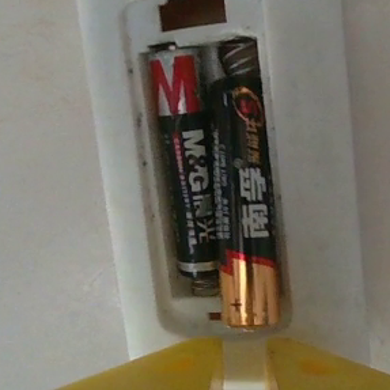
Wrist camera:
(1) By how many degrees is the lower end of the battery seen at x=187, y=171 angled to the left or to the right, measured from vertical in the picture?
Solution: To the right by 6 degrees.
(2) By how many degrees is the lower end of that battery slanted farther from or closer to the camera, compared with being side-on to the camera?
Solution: Farther from the camera by 8 degrees.
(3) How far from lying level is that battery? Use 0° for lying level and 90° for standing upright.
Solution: 1 degree.
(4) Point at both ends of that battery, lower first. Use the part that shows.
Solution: x=200, y=297 and x=174, y=45
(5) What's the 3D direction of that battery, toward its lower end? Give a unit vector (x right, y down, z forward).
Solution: [0.10, 0.98, 0.18]
